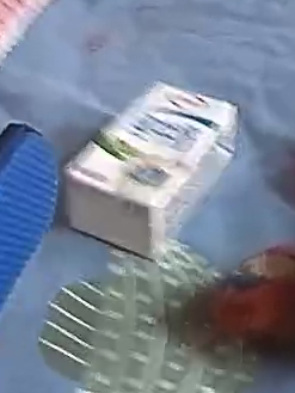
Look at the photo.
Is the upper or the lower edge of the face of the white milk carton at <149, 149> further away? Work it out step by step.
Normal (right, down, forward): x=0.03, y=-0.77, z=-0.63
Result: Upper
